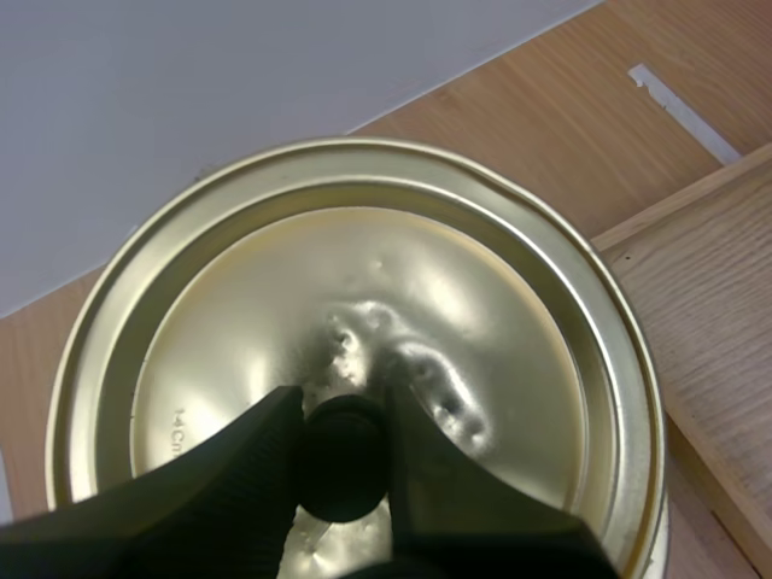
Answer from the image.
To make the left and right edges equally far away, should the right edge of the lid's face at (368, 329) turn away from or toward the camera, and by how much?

Turn it away from the camera by 5 degrees

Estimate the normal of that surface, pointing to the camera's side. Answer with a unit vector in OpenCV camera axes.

x=-0.04, y=-0.08, z=-1.00

